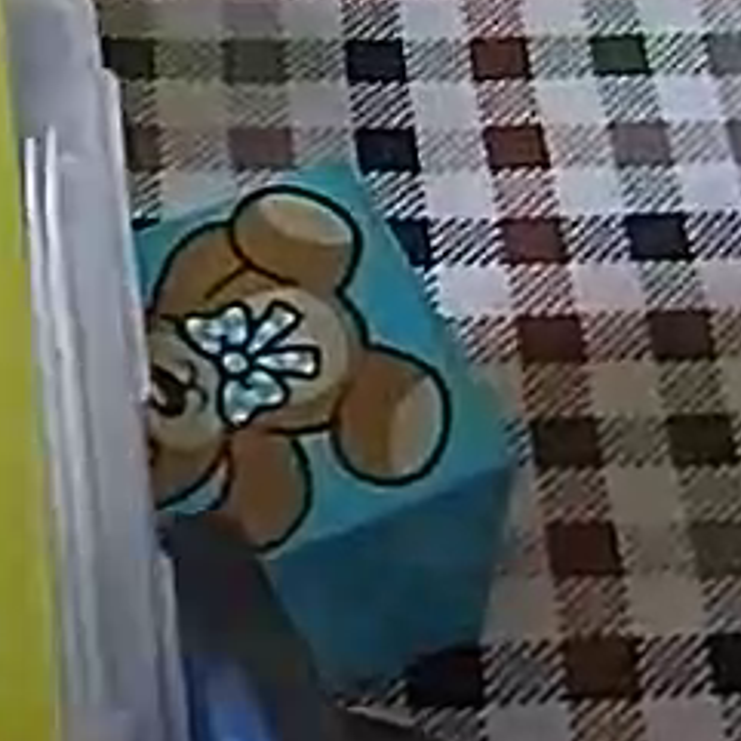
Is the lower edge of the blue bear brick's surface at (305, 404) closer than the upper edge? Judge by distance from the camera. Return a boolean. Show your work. Normal (right, down, forward): (0.15, -0.54, -0.83)
Result: true
